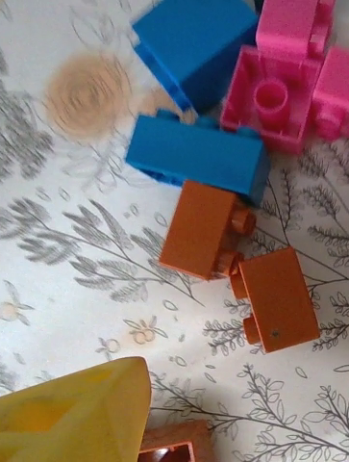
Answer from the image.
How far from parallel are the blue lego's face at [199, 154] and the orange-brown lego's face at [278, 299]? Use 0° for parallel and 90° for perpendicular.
2 deg.
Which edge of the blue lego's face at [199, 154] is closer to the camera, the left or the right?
Right.
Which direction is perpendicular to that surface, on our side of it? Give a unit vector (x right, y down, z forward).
[-0.34, -0.07, -0.94]
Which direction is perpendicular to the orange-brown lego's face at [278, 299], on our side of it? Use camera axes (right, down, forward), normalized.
[-0.33, -0.10, -0.94]
